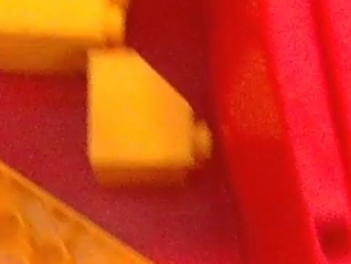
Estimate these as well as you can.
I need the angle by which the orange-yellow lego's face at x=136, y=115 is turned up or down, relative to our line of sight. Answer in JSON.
{"direction": "up", "degrees": 18}
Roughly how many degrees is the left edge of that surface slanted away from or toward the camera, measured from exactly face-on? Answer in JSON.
{"direction": "none", "degrees": 0}
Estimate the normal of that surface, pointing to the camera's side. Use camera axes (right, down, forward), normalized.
[0.07, -0.29, -0.96]
